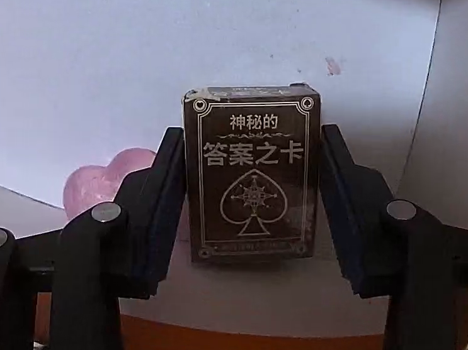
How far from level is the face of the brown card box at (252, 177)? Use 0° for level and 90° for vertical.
4 deg.
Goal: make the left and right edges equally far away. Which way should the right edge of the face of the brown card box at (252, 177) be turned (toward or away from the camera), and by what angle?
Turn it toward the camera by 7 deg.
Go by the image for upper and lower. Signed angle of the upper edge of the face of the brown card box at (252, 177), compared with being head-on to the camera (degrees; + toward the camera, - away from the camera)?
16
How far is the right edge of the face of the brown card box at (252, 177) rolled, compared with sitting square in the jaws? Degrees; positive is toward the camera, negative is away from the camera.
-6
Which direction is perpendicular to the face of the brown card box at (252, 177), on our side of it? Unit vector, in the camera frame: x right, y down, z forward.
[0.06, 0.26, -0.96]
